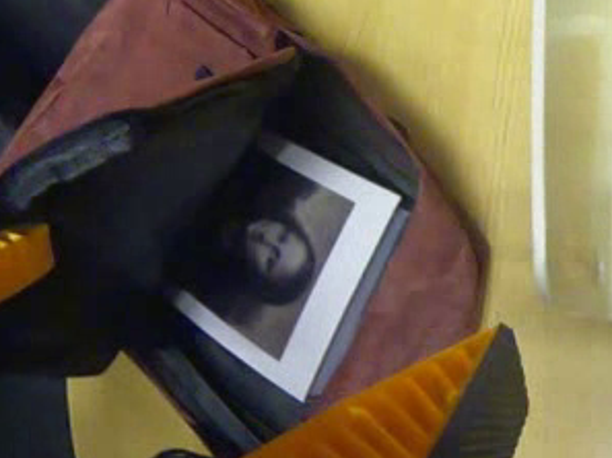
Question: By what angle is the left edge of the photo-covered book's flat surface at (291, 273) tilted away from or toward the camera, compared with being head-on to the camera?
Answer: away by 37°

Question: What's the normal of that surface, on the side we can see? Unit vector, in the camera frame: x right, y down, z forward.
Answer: x=-0.58, y=-0.15, z=-0.80

